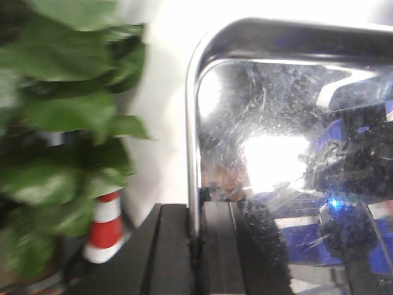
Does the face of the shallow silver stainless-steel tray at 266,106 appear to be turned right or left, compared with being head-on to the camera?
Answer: right
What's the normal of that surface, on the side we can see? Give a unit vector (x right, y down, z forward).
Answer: [0.23, -0.04, -0.97]
